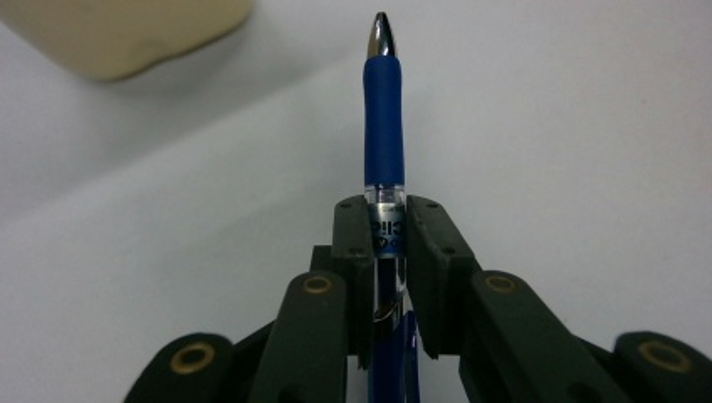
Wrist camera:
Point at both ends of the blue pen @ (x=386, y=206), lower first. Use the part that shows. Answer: (x=394, y=402) and (x=378, y=12)
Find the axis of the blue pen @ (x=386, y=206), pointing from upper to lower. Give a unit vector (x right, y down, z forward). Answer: [0.03, 0.99, -0.12]
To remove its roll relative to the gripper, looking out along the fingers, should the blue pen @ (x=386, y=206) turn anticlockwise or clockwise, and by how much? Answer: turn it 2 degrees clockwise
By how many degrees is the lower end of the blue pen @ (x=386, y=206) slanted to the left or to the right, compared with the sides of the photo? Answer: 2 degrees to the right
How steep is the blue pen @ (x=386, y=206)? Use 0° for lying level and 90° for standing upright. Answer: 9 degrees
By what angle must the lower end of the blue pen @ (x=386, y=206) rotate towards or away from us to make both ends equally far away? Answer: turn it 8 degrees away from us
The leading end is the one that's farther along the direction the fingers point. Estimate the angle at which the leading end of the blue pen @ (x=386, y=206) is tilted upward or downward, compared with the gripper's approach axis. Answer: 65 degrees upward
